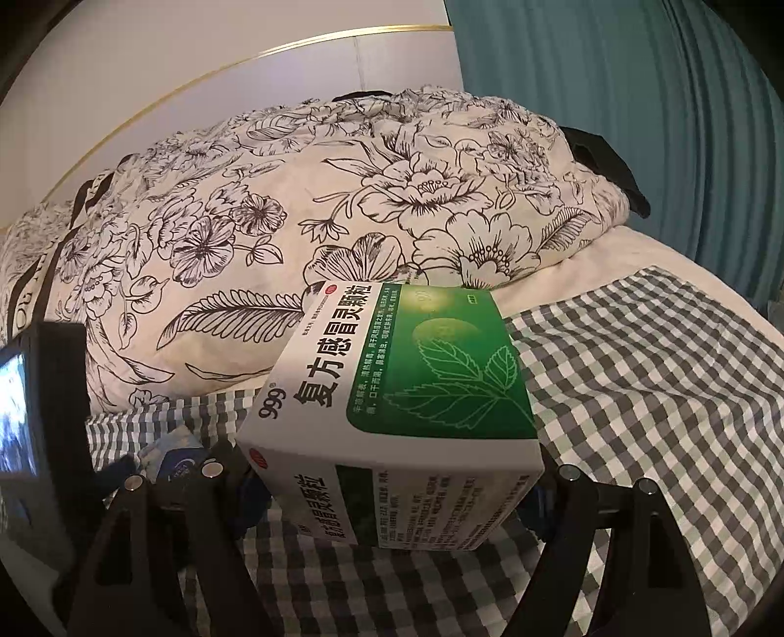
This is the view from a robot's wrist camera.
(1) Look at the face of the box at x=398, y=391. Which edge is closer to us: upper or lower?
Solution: lower
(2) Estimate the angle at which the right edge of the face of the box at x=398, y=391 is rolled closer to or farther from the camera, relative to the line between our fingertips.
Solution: farther by 1°
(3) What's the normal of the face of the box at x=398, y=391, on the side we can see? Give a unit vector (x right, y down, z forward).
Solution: x=0.02, y=-0.82, z=-0.58
